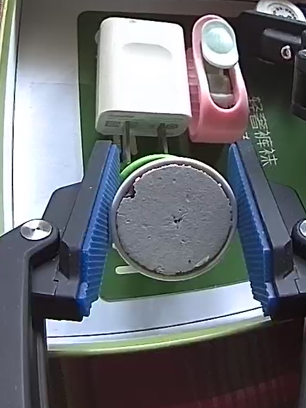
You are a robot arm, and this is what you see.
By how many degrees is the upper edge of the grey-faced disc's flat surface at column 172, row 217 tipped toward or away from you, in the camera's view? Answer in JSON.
{"direction": "toward", "degrees": 3}
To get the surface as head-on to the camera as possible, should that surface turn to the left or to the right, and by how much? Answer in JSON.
{"turn": "left", "degrees": 8}
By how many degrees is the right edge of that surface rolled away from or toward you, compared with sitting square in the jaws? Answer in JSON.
{"direction": "away", "degrees": 6}
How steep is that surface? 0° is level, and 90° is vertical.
17°
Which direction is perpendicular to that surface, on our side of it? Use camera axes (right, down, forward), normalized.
x=0.08, y=0.01, z=-1.00
